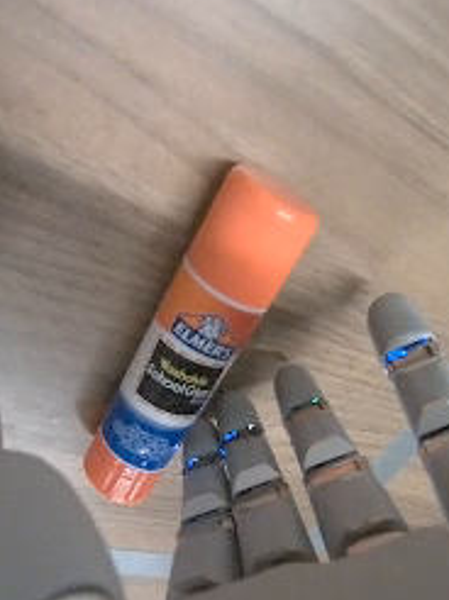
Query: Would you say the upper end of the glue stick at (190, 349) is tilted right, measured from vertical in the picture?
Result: yes
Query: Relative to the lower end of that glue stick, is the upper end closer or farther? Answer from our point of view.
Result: closer
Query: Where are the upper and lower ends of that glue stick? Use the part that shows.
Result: (283, 187) and (107, 495)
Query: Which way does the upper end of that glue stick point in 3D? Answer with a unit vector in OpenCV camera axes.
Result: (0.50, -0.81, -0.31)
